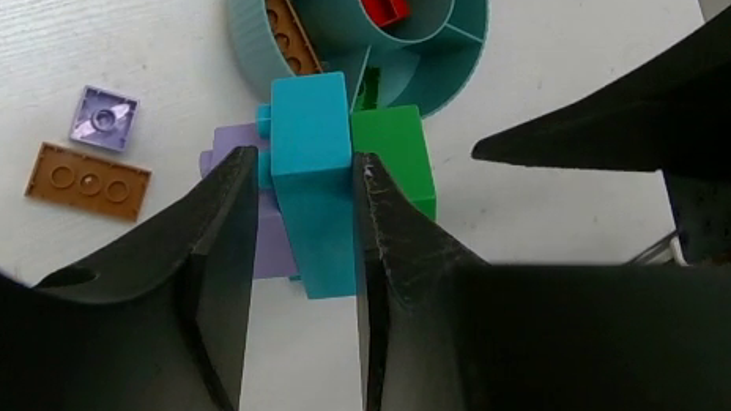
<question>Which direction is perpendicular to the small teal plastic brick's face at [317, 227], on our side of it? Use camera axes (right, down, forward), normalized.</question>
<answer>(0.11, 0.83, -0.55)</answer>
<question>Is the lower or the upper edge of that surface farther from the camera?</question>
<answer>Lower</answer>
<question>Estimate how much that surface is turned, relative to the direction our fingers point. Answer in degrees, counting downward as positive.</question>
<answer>-4</answer>
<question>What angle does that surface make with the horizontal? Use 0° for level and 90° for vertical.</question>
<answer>53°</answer>
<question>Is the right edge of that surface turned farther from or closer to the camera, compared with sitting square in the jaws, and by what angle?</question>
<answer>Farther by 5°</answer>
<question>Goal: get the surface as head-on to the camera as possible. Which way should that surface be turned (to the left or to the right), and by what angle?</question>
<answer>Turn it left by 7°</answer>
